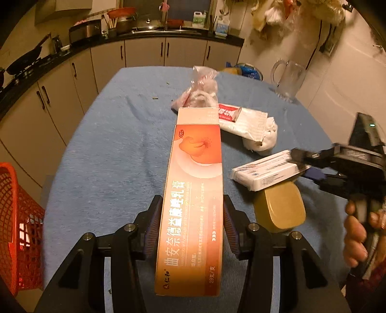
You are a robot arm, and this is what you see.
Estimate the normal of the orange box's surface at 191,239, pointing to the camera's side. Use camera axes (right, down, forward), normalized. x=0.01, y=-0.62, z=-0.78
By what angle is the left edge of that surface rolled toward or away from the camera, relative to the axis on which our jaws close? 1° away
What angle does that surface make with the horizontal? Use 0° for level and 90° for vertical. 8°
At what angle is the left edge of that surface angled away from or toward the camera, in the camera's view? 0°
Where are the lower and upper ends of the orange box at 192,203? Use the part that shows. 187,298 and 195,106
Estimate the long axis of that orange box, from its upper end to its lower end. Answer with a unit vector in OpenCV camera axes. x=-0.03, y=0.80, z=-0.59
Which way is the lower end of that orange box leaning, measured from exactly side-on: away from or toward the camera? toward
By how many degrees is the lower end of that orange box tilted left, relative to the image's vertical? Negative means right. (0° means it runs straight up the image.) 2
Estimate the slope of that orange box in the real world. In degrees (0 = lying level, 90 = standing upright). 3°
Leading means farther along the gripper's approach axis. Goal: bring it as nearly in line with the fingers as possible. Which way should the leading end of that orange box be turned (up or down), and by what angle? turn it 40° down
